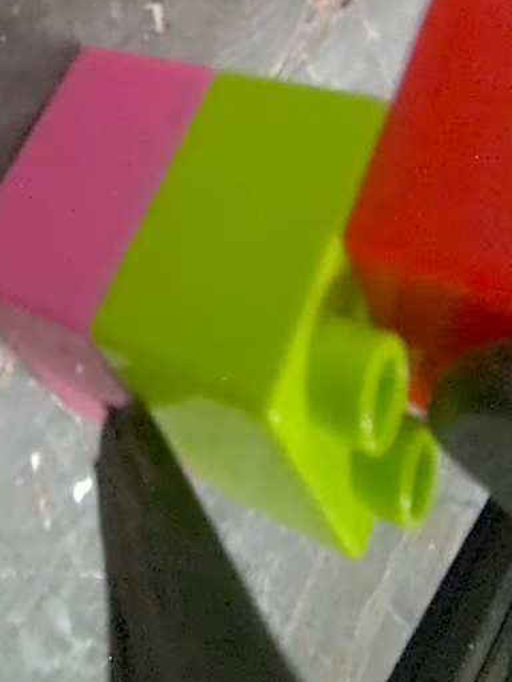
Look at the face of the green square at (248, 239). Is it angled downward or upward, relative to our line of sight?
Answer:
up
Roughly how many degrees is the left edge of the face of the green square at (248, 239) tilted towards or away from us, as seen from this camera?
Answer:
18° away
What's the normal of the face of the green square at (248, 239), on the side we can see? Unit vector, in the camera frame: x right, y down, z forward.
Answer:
(-0.28, -0.35, -0.90)
